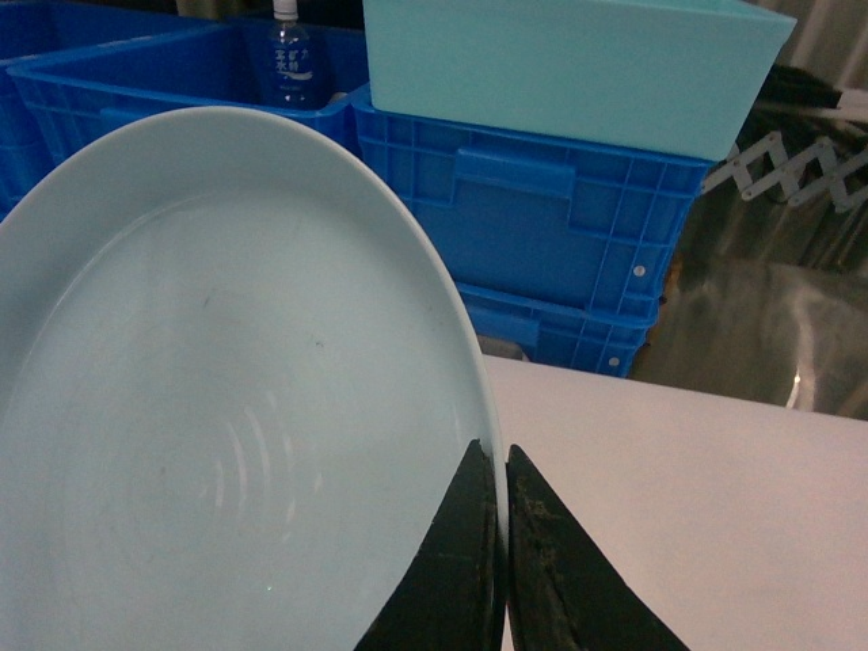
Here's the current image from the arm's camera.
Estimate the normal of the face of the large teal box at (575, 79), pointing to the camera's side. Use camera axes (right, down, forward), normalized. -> [-0.24, 0.59, -0.77]
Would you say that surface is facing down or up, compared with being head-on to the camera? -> down
